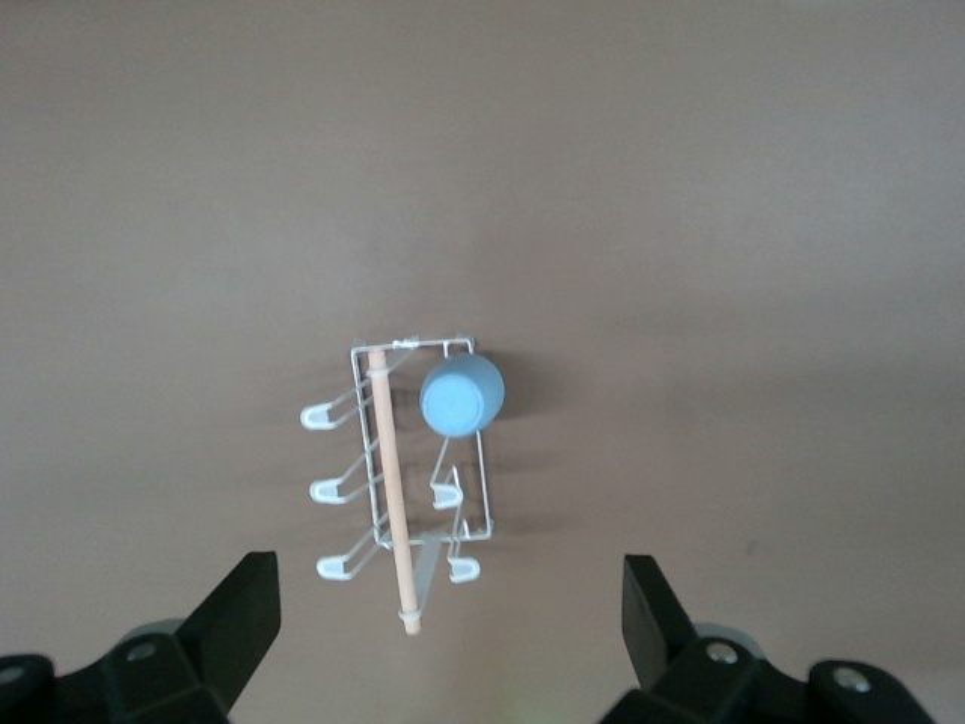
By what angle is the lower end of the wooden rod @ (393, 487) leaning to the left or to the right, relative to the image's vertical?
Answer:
7° right.
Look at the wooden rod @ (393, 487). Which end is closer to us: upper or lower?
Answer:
Upper.
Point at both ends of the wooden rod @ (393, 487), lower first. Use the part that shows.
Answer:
(413, 634) and (375, 351)
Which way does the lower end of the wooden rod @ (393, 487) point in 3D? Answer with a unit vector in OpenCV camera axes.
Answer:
x=0.10, y=0.99, z=0.13
